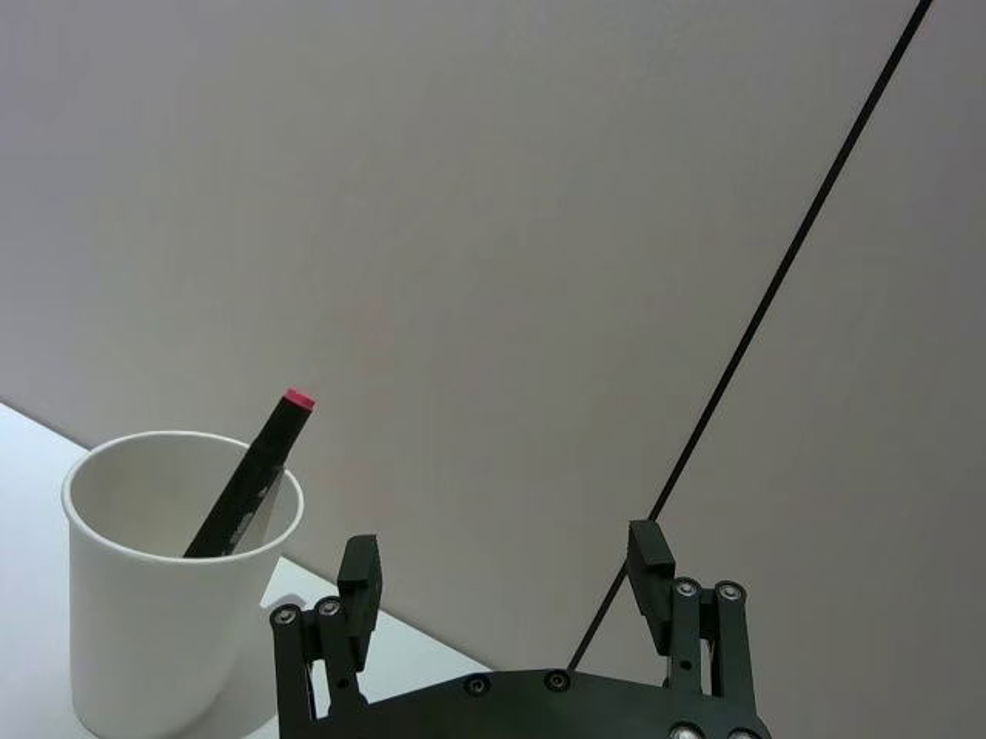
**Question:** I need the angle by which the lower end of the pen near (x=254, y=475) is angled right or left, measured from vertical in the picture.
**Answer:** left by 30°

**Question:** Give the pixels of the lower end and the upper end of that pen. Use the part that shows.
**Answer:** (x=203, y=564) and (x=302, y=393)

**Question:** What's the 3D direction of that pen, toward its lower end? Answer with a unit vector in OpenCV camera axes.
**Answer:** [-0.45, 0.87, -0.21]

